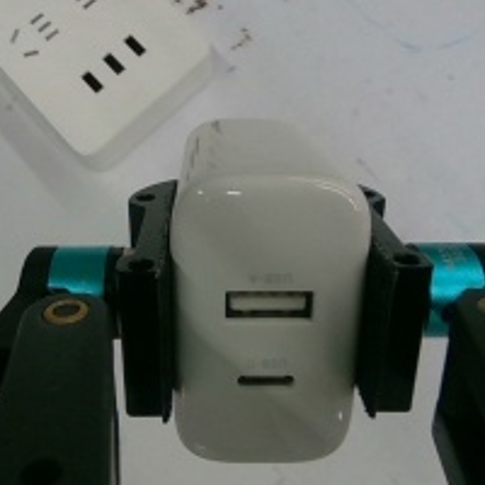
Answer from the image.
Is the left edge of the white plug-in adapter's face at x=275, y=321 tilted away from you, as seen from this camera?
No.
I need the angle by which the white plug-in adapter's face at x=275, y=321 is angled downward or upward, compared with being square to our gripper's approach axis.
2 degrees up.
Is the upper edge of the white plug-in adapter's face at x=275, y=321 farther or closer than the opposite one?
Closer.
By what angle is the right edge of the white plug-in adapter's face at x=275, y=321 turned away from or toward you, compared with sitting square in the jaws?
0 degrees.
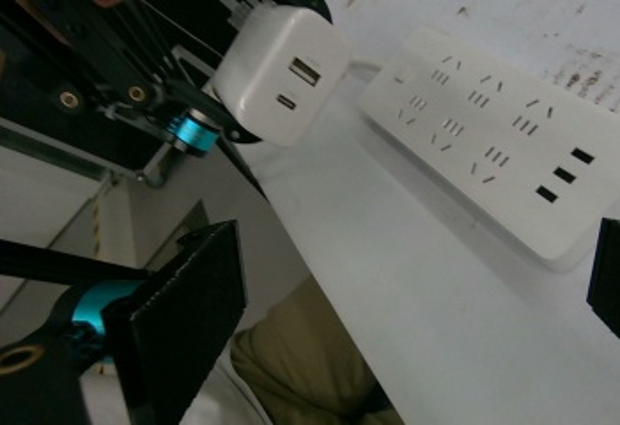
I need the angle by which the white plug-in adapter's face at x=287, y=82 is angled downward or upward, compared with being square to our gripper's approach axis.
9 degrees down.
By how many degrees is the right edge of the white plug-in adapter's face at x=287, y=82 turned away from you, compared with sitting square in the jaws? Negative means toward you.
23
